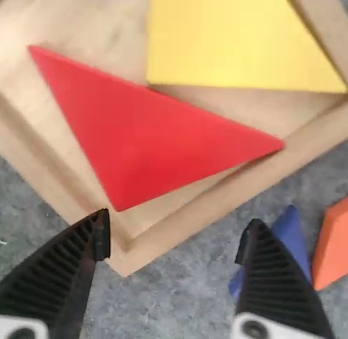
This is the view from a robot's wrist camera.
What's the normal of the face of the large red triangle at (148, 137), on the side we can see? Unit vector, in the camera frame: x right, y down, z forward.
[0.07, 0.36, -0.93]
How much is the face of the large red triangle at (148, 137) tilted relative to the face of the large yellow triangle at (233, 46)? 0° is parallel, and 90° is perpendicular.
3 deg
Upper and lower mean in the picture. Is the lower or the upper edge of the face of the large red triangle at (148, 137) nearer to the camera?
upper
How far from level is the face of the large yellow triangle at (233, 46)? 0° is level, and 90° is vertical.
2 deg
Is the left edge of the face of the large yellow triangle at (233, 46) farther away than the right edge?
no
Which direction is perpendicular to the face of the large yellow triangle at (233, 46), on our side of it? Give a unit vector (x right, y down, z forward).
[0.07, 0.32, -0.95]
